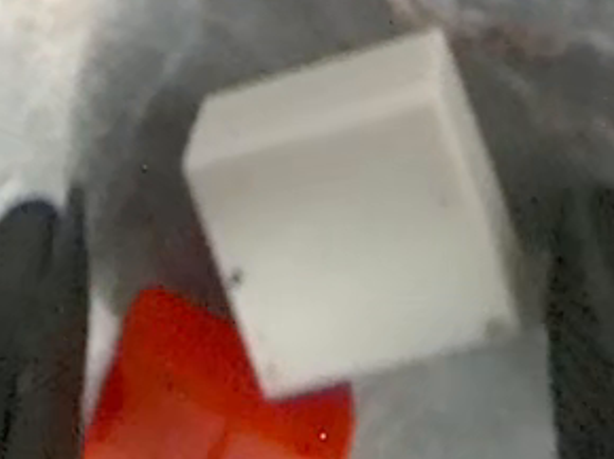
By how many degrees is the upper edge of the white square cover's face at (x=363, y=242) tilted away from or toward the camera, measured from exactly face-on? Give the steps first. Normal (right, down, forward): [-0.11, 0.51, -0.85]
Result: Toward the camera by 31 degrees.
